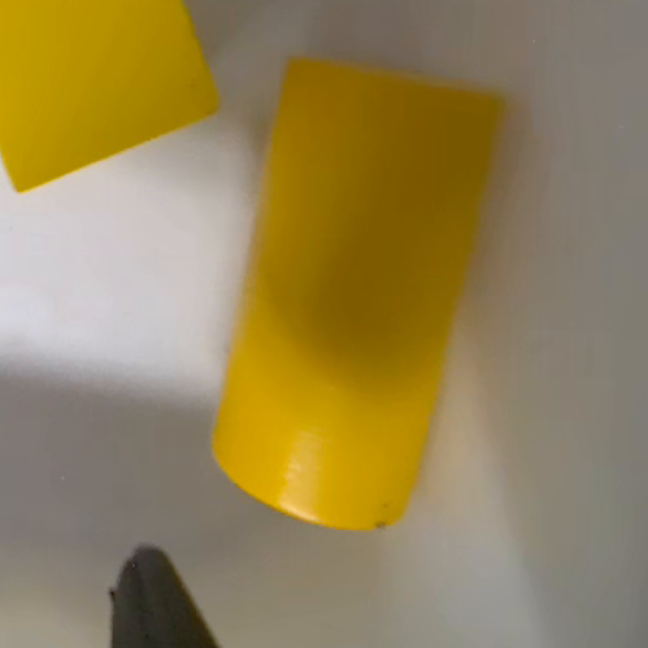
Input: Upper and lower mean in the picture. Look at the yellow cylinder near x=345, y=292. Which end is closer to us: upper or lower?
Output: upper
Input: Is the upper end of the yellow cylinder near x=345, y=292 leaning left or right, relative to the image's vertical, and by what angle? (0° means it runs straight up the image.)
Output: right by 8 degrees
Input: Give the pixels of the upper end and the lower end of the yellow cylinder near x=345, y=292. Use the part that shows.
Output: x=378, y=70 and x=311, y=522
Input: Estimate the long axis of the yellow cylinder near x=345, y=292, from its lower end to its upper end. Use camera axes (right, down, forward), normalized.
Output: (0.17, -0.96, -0.24)
